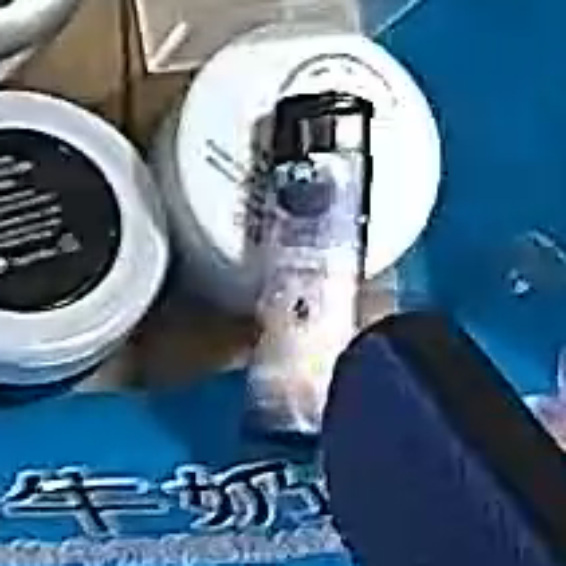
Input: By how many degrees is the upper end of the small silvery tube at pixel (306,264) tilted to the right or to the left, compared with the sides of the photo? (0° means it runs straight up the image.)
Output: 6 degrees right
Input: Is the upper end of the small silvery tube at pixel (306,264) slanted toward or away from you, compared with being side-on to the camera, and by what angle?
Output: 16 degrees away
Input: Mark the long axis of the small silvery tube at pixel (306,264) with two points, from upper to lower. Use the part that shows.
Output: (321,89) and (285,437)
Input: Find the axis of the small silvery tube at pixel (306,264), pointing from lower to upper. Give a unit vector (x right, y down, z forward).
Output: x=0.09, y=-0.96, z=0.26
